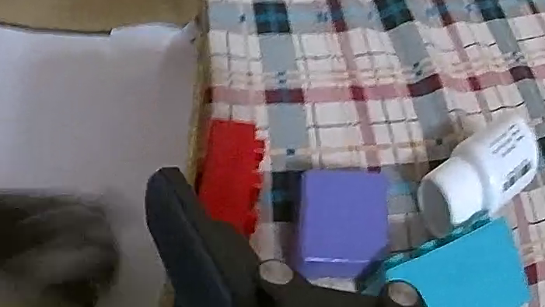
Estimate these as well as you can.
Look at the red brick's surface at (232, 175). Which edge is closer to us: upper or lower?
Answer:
lower
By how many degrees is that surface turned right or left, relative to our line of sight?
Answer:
8 deg right
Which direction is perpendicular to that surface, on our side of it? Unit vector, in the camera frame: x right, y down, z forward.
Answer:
[0.18, -0.52, -0.84]
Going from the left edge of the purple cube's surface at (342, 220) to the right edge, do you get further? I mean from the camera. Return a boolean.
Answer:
true
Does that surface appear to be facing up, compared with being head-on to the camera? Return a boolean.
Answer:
true
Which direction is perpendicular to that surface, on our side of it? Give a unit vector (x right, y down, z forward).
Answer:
[0.15, -0.52, -0.84]
